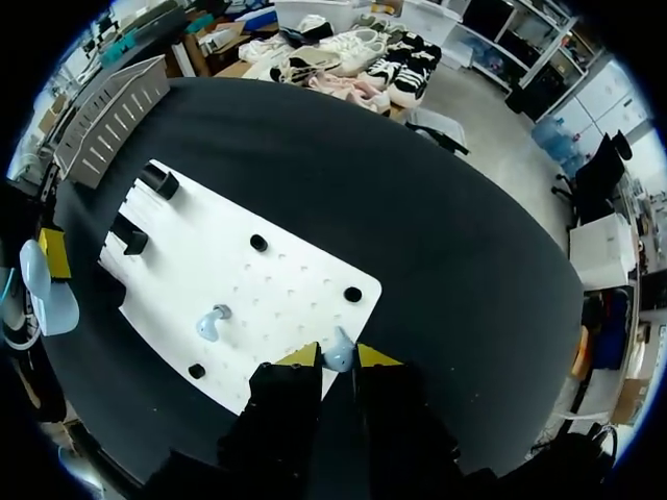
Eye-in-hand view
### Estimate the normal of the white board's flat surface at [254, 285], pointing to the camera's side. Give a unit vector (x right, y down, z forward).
[0.05, -0.23, -0.97]

